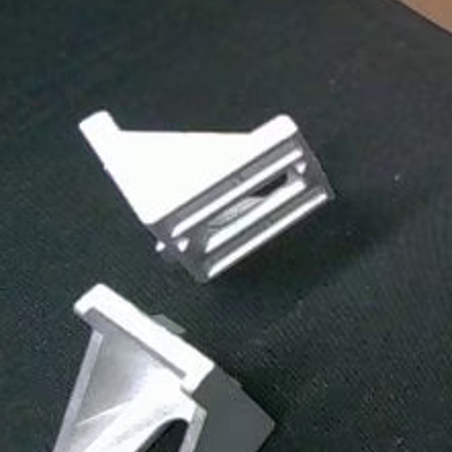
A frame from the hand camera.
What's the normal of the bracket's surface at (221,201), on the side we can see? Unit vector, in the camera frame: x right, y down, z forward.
x=0.45, y=0.66, z=-0.60
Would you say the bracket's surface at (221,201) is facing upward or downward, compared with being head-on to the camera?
downward
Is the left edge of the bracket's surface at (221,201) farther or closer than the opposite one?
closer
